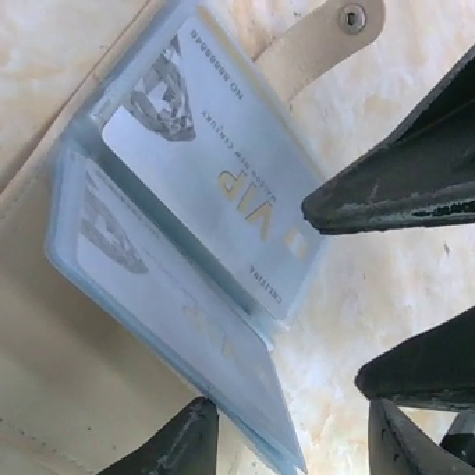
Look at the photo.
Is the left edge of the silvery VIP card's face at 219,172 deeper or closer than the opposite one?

closer

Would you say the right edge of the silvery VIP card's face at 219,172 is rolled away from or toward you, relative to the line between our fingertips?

away from me

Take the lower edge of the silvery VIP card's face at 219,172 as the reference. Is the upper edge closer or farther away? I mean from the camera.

farther away

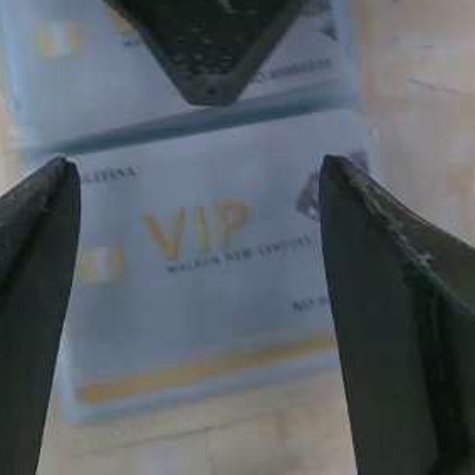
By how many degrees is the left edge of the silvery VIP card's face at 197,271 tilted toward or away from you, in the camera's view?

7 degrees toward me

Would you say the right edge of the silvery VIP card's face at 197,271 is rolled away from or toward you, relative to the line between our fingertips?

away from me

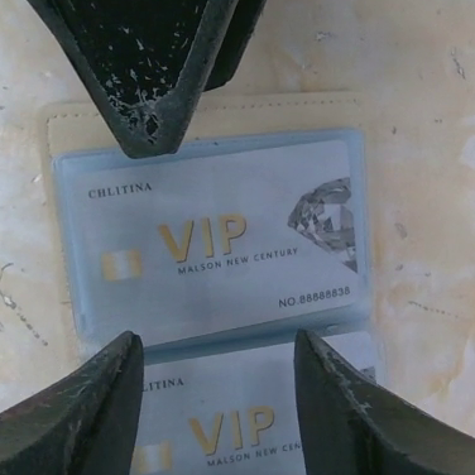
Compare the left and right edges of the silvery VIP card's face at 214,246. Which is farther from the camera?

the right edge

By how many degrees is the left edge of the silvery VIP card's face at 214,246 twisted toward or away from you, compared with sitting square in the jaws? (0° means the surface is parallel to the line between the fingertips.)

13 degrees toward me

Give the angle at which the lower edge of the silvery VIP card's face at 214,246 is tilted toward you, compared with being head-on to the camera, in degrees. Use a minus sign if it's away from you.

-7

